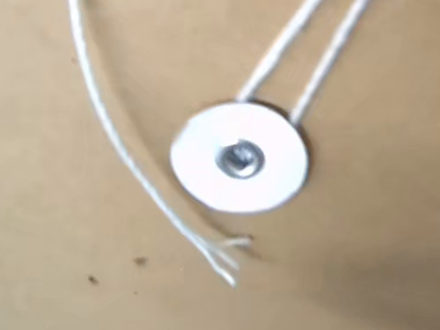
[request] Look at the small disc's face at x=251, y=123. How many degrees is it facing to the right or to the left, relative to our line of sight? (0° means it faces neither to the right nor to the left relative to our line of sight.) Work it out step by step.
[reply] Normal (right, down, forward): [-0.10, 0.71, -0.70]
Result: Left by 5 deg
